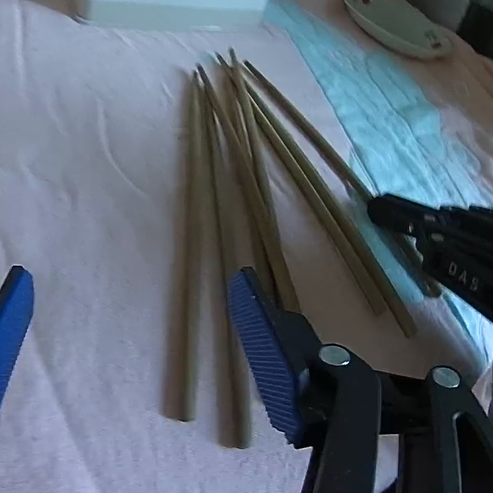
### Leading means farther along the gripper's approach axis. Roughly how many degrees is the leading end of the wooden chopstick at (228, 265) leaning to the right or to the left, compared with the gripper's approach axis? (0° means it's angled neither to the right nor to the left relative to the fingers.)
3° right

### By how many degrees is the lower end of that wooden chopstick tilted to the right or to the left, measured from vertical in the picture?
6° right

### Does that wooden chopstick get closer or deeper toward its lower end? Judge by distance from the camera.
Closer

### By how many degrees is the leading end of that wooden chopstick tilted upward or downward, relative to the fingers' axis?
31° up

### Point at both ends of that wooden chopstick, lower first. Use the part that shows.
(240, 448) and (203, 80)

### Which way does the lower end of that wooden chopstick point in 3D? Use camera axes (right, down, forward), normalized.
x=0.13, y=0.84, z=-0.53

